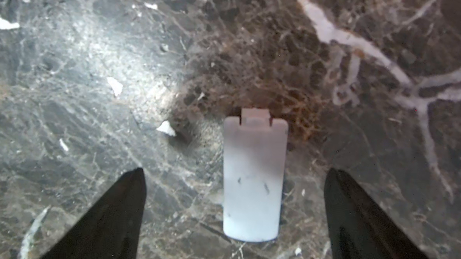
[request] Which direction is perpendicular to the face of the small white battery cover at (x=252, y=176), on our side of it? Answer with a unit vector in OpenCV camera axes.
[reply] [-0.08, 0.64, -0.77]
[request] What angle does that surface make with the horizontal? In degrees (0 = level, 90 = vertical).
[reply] 8°
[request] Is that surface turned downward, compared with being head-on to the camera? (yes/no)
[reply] yes
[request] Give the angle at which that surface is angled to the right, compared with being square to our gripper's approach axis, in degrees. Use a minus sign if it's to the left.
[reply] -5
